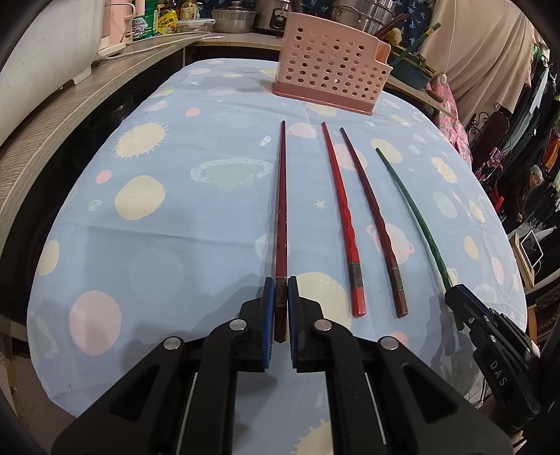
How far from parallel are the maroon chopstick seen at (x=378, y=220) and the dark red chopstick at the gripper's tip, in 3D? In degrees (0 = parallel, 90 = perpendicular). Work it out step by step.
Ends: upper (x=341, y=128); lower (x=403, y=317)
Axis, lower to upper (right, down, forward): (-0.04, -0.84, 0.54)
Other ends: upper (x=283, y=120); lower (x=280, y=342)
Other axis, lower to upper: (0.02, -0.81, 0.59)
Result: 4°
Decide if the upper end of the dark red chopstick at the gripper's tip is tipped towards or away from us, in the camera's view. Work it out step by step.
Ends: upper (x=283, y=120); lower (x=280, y=342)
Axis, lower to upper (right, down, forward): (0.02, -0.81, 0.59)
Result: Away from us
